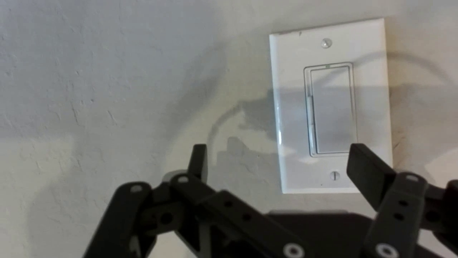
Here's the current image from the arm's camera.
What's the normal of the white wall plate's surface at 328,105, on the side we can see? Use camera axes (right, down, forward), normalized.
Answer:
[-0.23, 0.03, -0.97]
